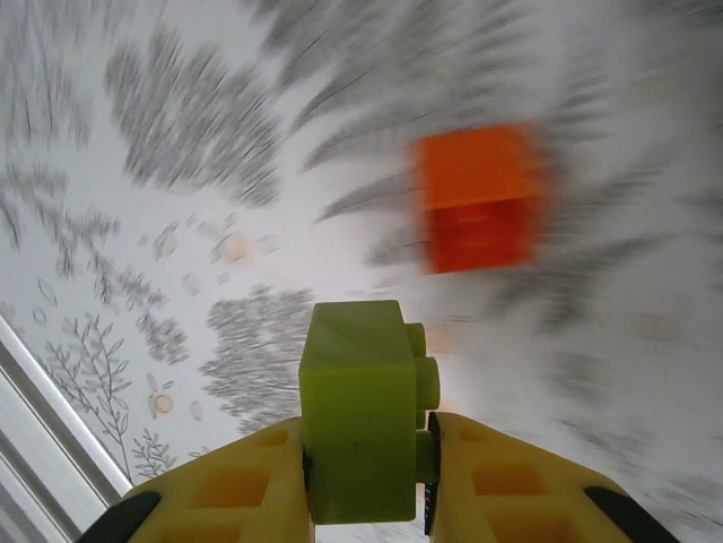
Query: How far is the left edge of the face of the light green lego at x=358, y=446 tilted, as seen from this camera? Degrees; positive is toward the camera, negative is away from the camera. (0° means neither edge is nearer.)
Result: 1
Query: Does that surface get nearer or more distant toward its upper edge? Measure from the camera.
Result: nearer
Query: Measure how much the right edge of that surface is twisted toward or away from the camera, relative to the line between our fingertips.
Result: away from the camera by 1°
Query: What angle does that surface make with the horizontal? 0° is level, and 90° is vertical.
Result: 10°
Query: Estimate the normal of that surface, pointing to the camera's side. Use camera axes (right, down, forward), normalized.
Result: x=0.02, y=0.14, z=-0.99
